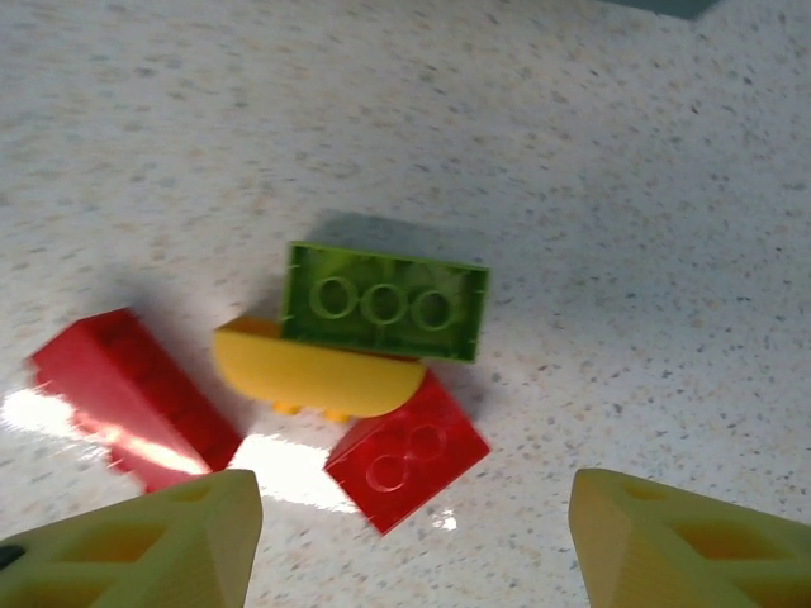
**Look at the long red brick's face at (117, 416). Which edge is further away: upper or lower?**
the lower edge

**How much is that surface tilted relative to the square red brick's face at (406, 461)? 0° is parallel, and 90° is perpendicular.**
3°

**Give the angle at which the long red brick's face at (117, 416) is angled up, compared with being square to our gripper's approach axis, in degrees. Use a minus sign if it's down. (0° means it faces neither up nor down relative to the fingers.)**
17

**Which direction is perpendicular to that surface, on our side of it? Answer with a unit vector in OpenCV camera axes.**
x=0.06, y=0.14, z=-0.99

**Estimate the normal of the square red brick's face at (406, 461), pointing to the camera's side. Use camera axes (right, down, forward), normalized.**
x=0.02, y=0.11, z=-0.99

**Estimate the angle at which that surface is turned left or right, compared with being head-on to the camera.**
1° right

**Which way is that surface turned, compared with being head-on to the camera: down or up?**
down

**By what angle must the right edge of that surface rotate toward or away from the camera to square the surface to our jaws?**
turn it 2° toward the camera

